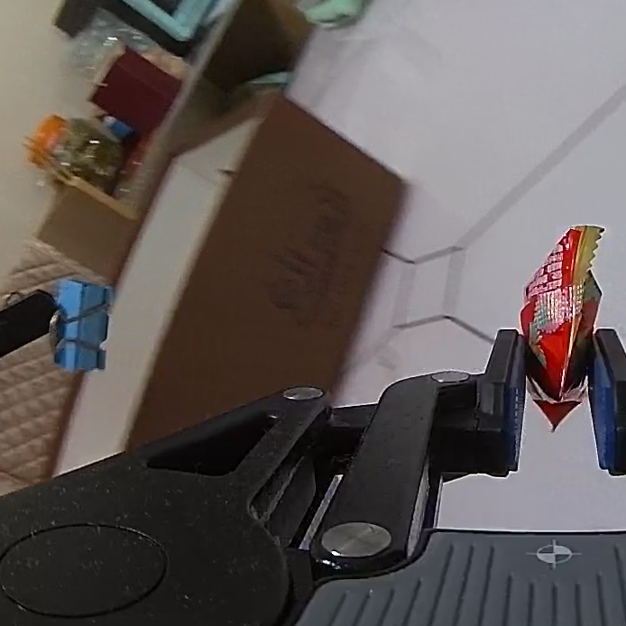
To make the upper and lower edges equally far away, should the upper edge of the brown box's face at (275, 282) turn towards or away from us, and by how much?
0 deg

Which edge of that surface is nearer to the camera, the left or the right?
left

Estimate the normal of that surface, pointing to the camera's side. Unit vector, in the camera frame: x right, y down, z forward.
[0.48, 0.04, -0.87]

